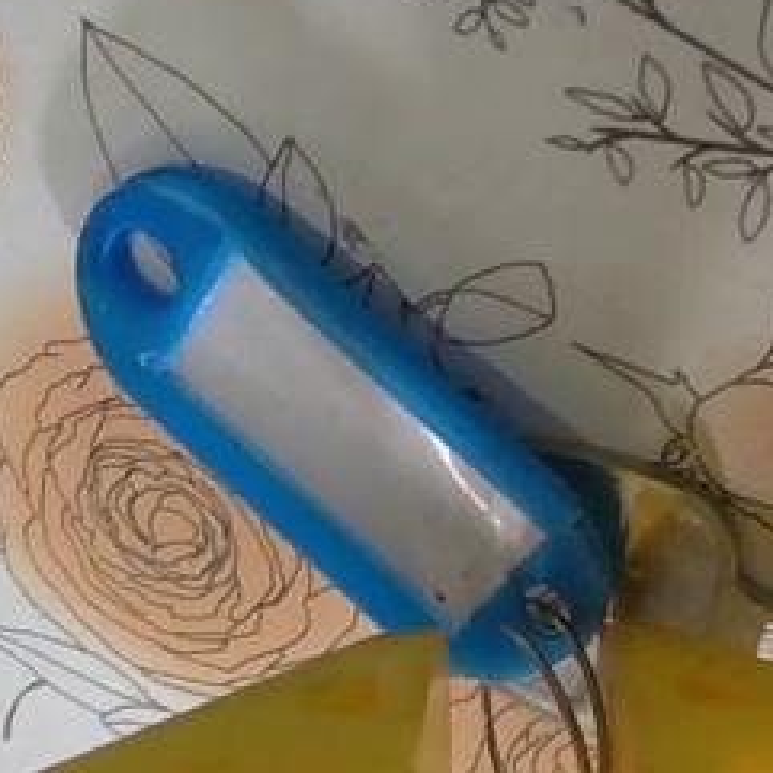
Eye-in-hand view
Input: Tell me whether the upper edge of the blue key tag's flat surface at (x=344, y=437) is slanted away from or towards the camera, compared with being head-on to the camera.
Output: towards
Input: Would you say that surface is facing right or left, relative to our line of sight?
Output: left
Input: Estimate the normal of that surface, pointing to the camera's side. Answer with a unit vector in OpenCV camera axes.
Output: [-0.42, 0.46, -0.78]
